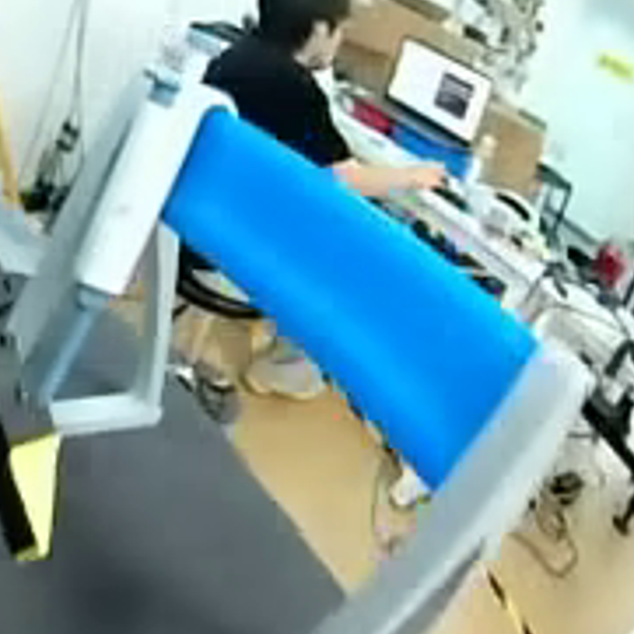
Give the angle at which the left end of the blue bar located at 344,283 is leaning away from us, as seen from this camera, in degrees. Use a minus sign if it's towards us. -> 34
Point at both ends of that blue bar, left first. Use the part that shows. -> 183,151 and 488,432
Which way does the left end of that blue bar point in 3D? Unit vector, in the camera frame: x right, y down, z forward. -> x=-0.63, y=-0.57, z=0.53
